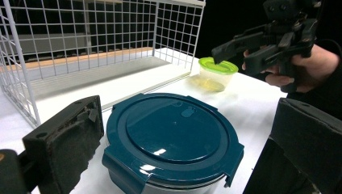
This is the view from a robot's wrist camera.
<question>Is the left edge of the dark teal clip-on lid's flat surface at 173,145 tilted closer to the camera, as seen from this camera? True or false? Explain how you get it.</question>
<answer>Normal (right, down, forward): [0.16, -0.85, -0.50]
Result: true</answer>
